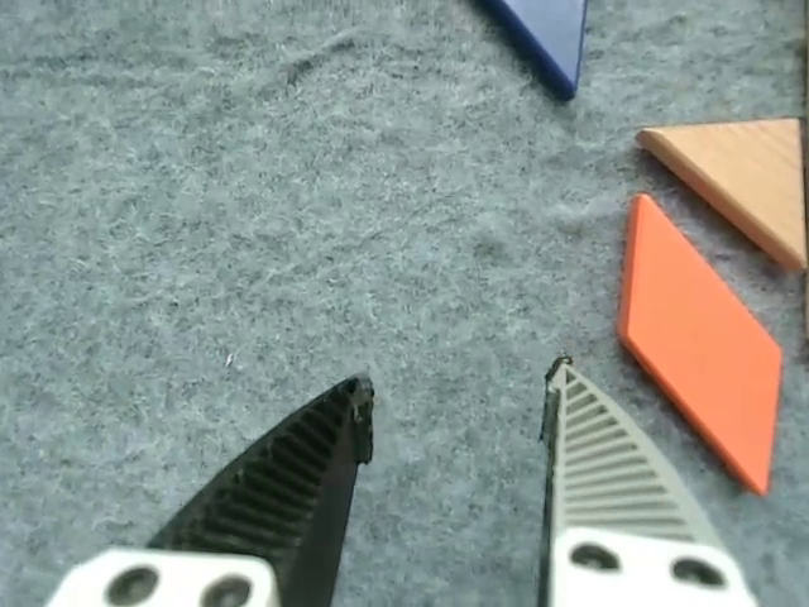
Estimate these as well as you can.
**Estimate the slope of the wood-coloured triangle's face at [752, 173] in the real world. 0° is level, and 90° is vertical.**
1 deg

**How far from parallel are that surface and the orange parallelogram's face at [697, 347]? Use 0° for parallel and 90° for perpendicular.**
1 deg

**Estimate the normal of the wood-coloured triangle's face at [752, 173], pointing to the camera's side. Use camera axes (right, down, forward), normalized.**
x=-0.10, y=0.00, z=-1.00

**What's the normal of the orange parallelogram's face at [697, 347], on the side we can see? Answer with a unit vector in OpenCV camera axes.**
x=-0.08, y=-0.02, z=-1.00

